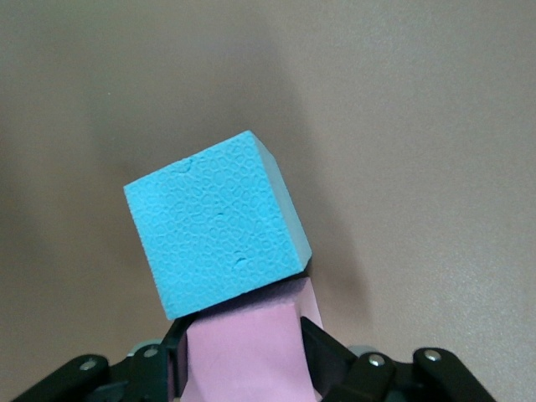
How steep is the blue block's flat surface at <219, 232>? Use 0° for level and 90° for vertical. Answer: 3°
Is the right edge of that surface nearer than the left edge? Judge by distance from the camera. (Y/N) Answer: Y
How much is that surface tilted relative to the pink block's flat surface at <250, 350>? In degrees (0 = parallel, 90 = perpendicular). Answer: 8°
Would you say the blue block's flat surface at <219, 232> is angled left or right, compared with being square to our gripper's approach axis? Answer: left
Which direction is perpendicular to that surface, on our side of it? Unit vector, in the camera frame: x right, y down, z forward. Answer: x=-0.19, y=-0.08, z=-0.98
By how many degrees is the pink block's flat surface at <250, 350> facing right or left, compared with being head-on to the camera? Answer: left by 8°
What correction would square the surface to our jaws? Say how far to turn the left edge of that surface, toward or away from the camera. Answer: turn it toward the camera by 5°
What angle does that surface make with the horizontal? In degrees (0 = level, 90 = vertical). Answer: 9°
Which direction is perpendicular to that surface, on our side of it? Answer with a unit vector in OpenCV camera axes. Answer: x=-0.08, y=-0.01, z=-1.00
